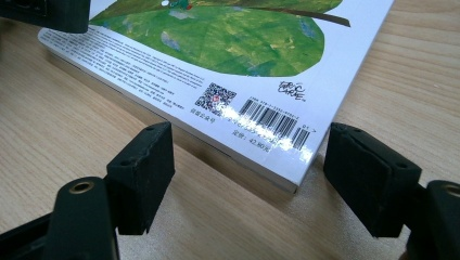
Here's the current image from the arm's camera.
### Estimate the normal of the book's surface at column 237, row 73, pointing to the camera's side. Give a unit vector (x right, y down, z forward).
x=-0.10, y=-0.45, z=-0.89

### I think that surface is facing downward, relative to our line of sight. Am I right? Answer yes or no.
No.

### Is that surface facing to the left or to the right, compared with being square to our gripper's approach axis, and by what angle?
9° to the left.

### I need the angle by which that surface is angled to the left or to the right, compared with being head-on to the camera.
6° to the left.

